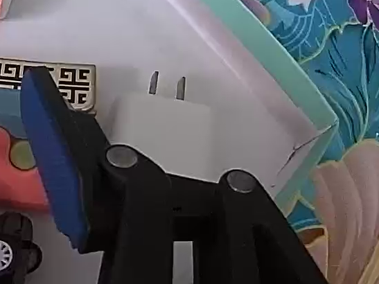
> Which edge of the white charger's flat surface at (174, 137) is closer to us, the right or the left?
The left edge.
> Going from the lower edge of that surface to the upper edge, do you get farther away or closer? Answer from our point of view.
Farther away.
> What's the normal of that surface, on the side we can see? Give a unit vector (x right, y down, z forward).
(0.40, -0.26, -0.88)
